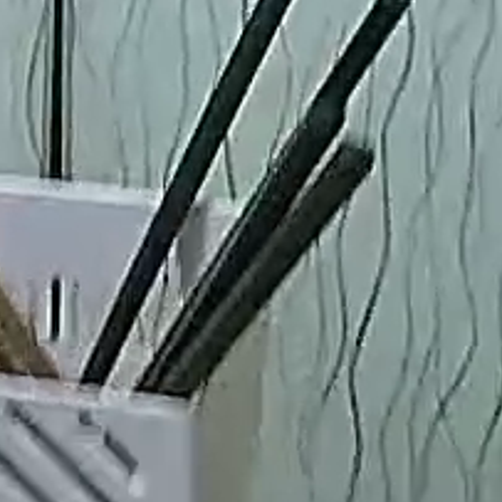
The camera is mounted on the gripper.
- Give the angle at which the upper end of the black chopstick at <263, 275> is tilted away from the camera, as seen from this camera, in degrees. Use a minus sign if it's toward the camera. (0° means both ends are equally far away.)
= -47
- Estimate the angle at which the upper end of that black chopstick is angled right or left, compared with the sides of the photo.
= 39 degrees right
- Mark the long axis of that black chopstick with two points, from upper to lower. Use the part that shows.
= <368, 145> and <158, 405>
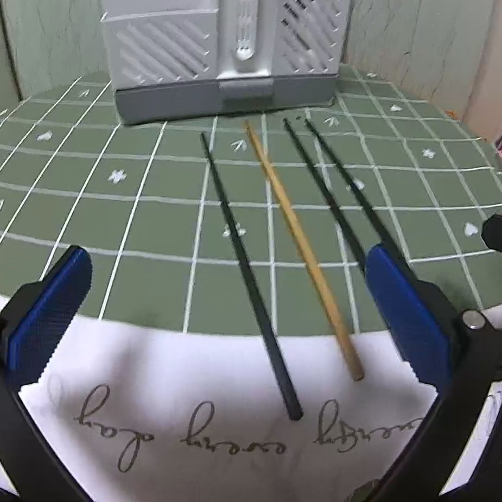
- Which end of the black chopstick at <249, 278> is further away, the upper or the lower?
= Upper
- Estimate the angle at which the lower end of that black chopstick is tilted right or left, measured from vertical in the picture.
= 19 degrees right
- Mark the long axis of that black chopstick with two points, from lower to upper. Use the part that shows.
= <297, 420> and <201, 132>
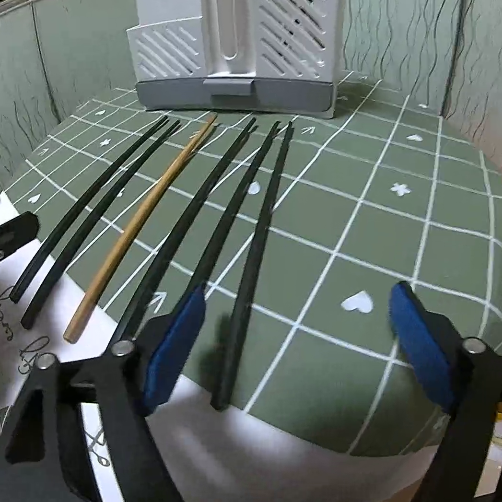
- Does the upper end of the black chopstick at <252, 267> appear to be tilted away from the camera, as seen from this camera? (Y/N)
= Y
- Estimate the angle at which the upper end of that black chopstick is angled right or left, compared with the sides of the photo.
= 14 degrees right
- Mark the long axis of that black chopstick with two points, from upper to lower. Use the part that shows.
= <290, 123> and <219, 410>
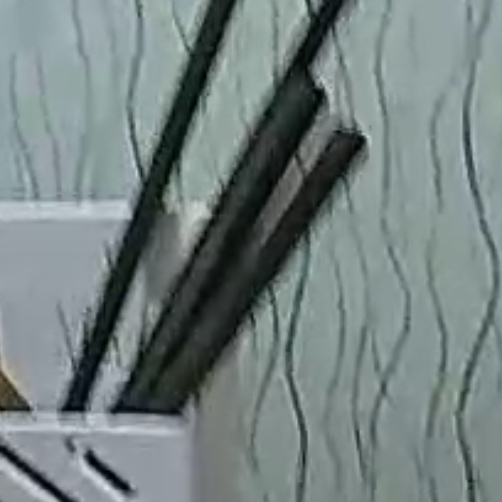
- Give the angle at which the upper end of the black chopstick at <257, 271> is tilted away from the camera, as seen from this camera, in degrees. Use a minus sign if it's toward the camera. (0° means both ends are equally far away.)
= -42
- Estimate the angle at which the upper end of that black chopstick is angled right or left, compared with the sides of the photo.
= 34 degrees right
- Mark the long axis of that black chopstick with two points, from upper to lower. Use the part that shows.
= <354, 127> and <159, 416>
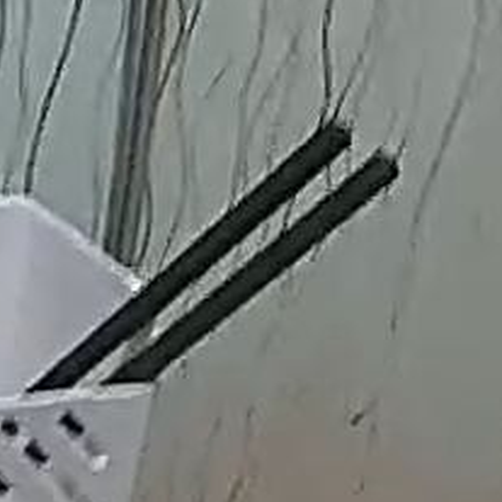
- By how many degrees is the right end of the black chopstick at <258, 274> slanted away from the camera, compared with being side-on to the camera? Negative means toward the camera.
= -16
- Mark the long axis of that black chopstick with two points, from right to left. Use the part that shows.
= <395, 160> and <118, 387>
